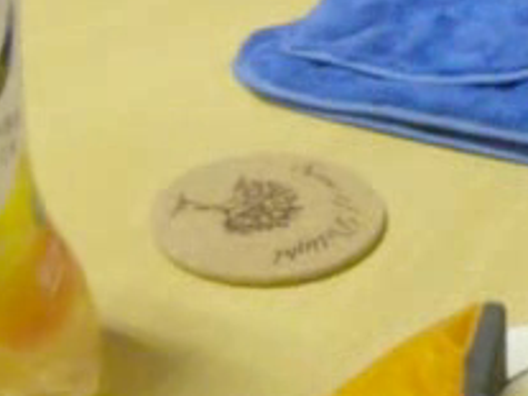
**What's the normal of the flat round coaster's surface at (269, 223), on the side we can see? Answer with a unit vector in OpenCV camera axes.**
(-0.10, -0.83, -0.54)

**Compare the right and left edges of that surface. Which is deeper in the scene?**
the left edge

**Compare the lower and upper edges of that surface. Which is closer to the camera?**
the lower edge

